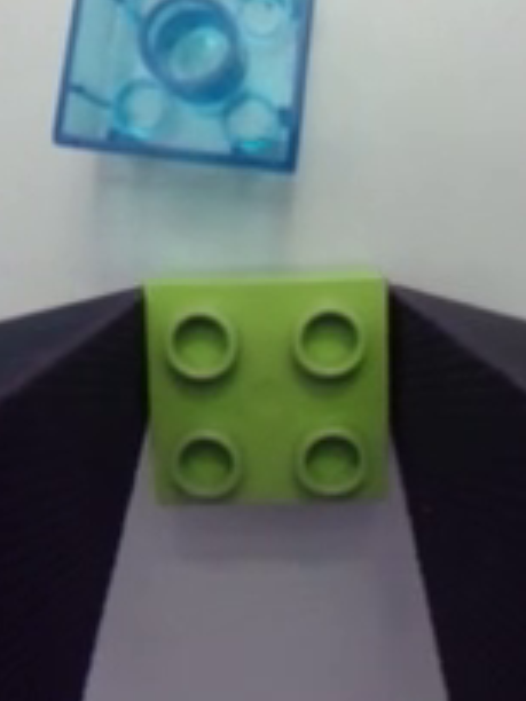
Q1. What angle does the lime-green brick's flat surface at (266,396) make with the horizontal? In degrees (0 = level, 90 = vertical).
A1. 4°

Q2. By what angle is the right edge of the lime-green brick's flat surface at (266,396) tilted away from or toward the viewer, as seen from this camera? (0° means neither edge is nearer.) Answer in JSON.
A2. {"direction": "none", "degrees": 0}

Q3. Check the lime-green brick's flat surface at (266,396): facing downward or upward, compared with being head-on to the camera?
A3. down

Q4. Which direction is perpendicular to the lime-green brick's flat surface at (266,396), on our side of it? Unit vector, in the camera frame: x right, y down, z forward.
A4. [-0.01, 0.23, -0.97]

